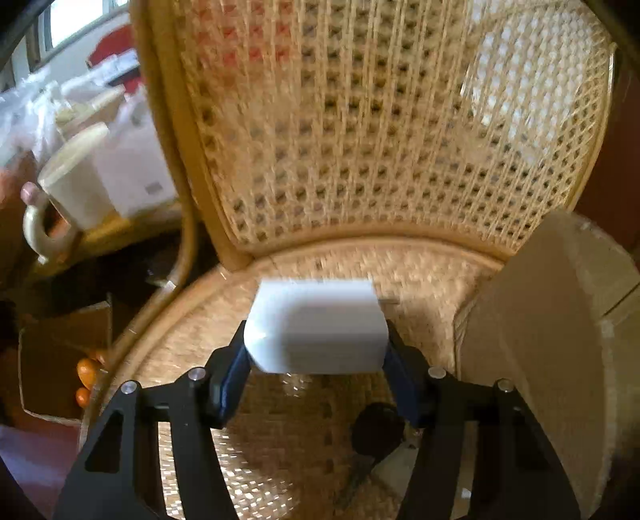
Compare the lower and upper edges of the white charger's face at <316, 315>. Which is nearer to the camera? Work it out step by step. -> Normal (right, down, forward): x=0.04, y=-0.80, z=-0.61
Result: The lower edge
